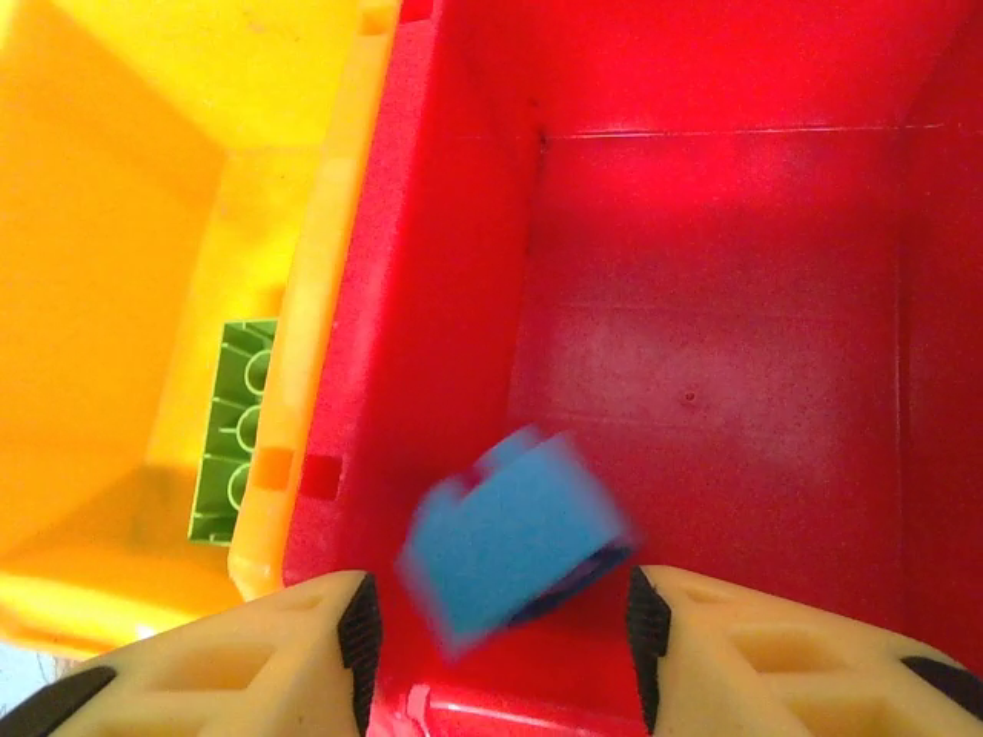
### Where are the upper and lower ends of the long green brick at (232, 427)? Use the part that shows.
(252, 315) and (211, 545)

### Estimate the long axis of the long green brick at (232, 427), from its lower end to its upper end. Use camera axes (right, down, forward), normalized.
(0.08, -0.97, 0.24)

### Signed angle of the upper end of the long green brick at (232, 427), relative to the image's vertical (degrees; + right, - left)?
10

